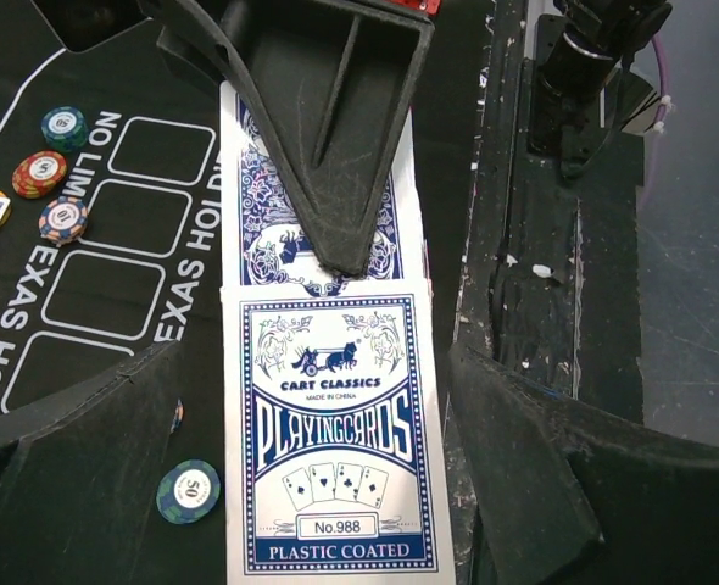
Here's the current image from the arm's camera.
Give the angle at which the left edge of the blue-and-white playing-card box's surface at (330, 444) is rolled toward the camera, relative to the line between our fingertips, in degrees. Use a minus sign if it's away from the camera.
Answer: -5
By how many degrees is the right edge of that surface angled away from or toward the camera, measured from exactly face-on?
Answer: 3° toward
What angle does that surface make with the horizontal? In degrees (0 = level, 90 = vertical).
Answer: 10°
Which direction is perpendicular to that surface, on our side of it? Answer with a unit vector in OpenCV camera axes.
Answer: (0.00, -0.24, -0.97)
